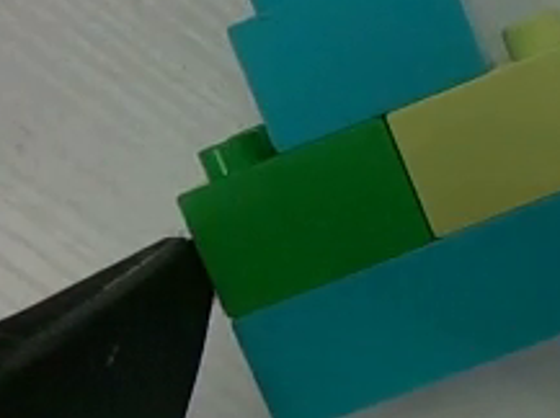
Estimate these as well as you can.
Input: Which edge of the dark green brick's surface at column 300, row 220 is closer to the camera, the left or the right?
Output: right
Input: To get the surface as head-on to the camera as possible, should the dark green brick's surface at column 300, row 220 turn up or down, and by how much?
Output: turn it 12° up
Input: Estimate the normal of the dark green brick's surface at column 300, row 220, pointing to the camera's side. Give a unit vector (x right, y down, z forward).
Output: (-0.22, 0.19, -0.96)
